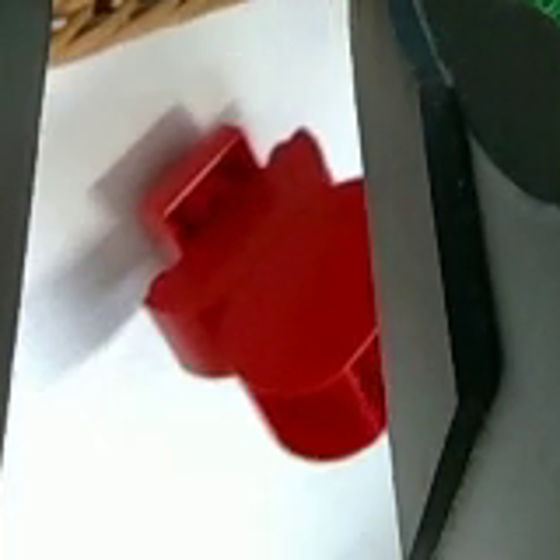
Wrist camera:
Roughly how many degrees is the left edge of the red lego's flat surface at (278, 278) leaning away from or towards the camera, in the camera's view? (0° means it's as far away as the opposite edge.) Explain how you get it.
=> Normal (right, down, forward): x=-0.32, y=-0.54, z=-0.78
Result: away by 22 degrees
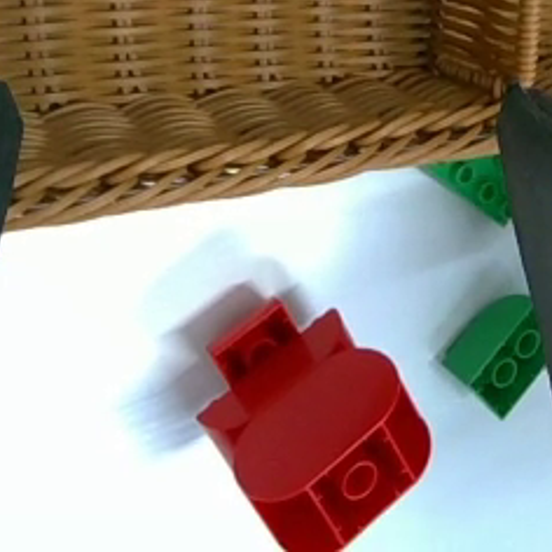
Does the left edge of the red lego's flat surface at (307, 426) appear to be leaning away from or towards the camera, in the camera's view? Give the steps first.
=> Normal (right, down, forward): x=-0.43, y=-0.70, z=-0.57
Result: away
